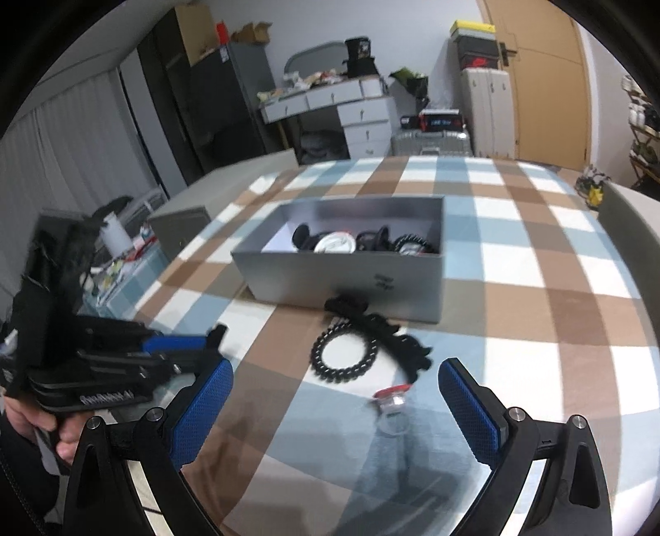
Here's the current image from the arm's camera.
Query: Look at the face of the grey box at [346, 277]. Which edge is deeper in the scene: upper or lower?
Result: Lower.
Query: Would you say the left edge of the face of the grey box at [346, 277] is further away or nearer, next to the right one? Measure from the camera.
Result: Further away.
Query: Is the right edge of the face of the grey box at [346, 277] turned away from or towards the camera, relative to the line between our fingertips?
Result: Towards.
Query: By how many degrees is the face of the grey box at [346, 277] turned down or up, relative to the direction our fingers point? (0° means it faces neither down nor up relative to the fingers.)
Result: 31 degrees down.
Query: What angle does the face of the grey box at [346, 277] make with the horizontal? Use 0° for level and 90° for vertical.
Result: 89 degrees.
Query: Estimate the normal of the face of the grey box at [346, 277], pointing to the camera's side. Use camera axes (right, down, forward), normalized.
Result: [-0.37, 0.62, -0.69]
